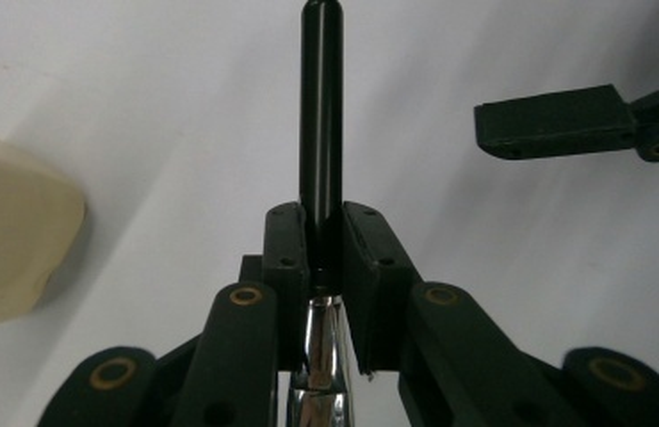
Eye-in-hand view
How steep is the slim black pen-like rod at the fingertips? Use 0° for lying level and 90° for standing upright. 8 degrees
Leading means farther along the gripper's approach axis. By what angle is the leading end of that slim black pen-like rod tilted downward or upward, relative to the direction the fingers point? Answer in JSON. {"direction": "up", "degrees": 74}
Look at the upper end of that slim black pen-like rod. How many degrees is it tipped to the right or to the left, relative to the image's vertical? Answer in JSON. {"direction": "none", "degrees": 0}
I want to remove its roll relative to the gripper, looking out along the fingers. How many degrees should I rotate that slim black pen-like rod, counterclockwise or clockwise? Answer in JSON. {"turn": "none", "degrees": 0}
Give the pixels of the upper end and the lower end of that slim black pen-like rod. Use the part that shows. (322, 0) and (322, 267)
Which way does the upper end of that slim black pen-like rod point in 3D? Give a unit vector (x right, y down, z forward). x=0.00, y=-1.00, z=-0.03
